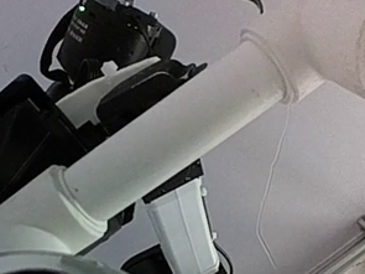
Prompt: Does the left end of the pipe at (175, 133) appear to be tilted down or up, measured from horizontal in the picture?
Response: Down.

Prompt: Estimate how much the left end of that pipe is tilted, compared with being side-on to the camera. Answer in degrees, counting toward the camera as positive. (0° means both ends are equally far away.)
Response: 0

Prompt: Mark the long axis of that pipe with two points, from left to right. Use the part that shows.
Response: (75, 200) and (274, 65)

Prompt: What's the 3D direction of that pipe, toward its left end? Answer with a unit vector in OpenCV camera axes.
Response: [-0.83, 0.56, -0.01]

